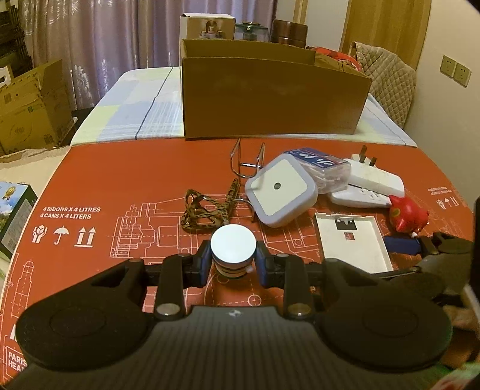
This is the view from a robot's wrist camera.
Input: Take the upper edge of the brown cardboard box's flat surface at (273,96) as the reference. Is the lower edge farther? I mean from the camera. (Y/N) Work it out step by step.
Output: Normal (right, down, forward): x=0.24, y=0.74, z=-0.63
Result: Y
